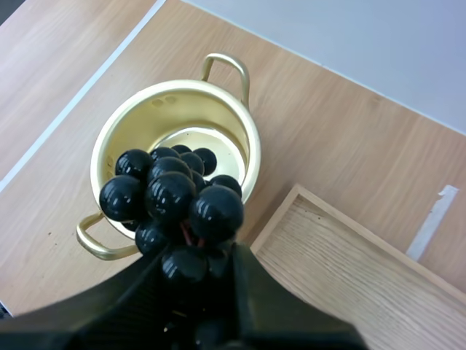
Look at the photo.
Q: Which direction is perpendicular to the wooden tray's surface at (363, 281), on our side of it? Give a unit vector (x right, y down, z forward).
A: (-0.17, -0.28, -0.94)
